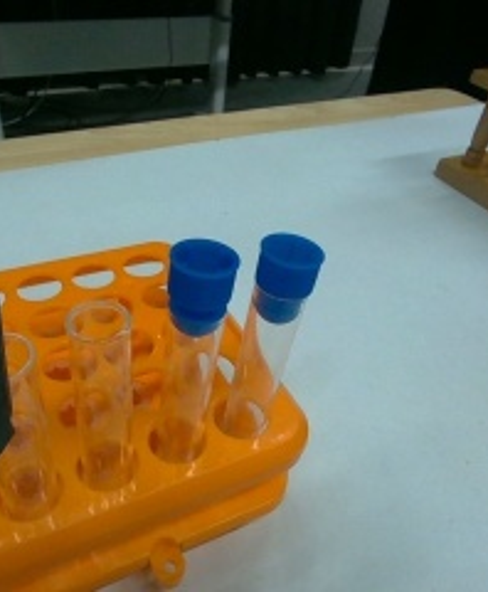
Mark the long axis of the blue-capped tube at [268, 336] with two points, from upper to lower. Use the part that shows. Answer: [297, 235] and [239, 438]
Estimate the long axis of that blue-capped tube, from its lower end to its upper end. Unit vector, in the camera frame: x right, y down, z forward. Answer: (0.17, -0.75, -0.63)
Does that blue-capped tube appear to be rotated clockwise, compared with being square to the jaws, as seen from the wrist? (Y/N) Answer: Y
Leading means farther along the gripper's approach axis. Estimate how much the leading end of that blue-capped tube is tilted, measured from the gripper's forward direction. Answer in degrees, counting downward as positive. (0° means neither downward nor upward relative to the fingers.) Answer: 67
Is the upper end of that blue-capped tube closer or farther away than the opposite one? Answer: Closer
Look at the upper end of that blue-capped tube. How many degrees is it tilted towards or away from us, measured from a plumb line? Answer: 0 deg
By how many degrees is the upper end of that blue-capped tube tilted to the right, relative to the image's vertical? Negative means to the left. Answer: 16
